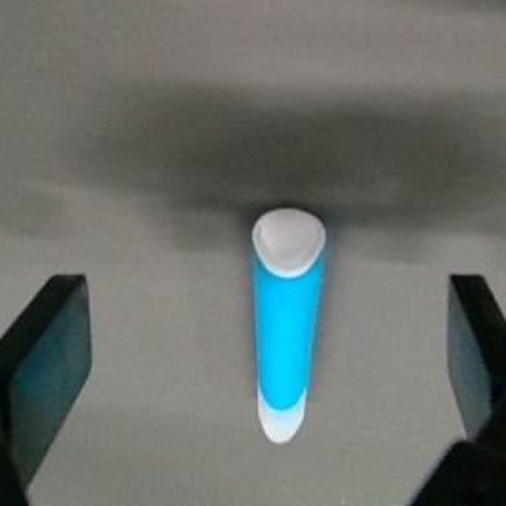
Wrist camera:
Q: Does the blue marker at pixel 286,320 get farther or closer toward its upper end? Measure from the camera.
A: closer
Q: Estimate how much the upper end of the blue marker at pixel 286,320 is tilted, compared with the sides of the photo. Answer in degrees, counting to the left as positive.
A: -3
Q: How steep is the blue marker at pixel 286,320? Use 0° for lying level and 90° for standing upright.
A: 3°
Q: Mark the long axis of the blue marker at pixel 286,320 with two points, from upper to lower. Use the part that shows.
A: 291,208 and 281,444
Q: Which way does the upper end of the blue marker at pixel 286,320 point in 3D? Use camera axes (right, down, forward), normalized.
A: (-0.02, -0.49, -0.87)
